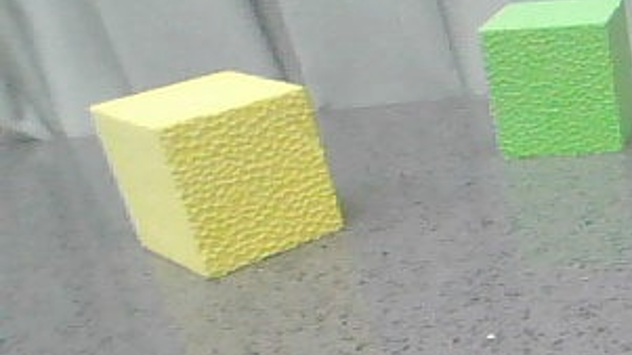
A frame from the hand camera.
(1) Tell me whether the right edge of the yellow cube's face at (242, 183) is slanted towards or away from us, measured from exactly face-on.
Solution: Away from us
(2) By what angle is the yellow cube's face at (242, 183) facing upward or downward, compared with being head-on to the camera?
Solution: 9 degrees downward
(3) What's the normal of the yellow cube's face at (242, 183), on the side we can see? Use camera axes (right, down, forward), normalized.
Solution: x=0.49, y=0.14, z=-0.86
